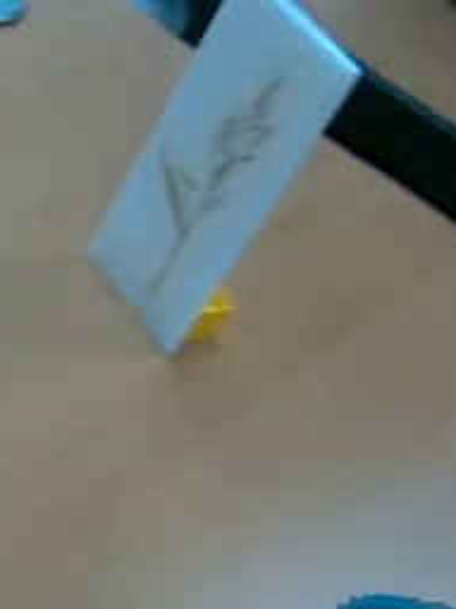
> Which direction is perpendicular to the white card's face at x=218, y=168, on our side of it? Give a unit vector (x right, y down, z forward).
(-0.66, 0.04, -0.75)
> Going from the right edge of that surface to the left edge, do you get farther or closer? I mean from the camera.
farther
